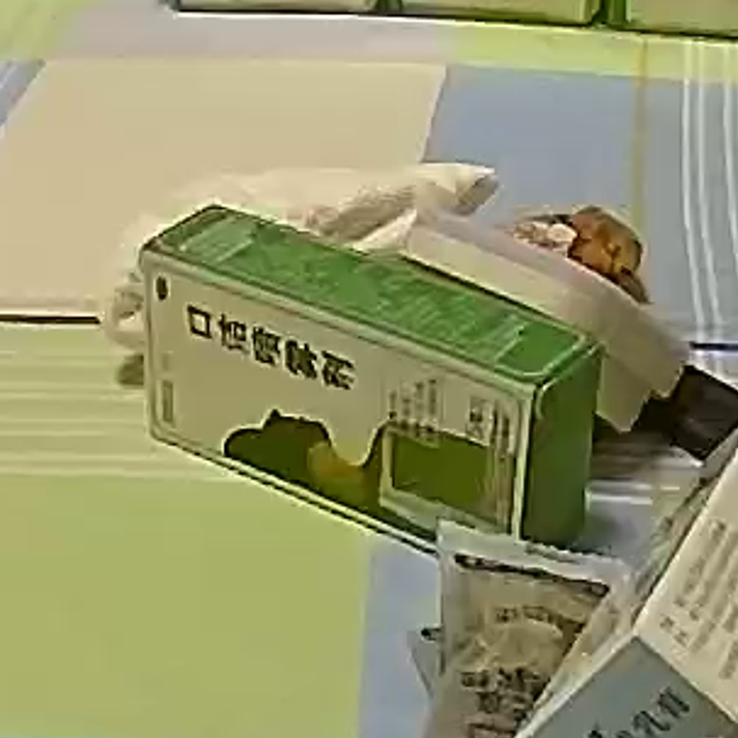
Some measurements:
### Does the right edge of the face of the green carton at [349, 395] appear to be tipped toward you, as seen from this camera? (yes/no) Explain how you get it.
Normal (right, down, forward): x=-0.58, y=0.40, z=-0.71
Result: yes

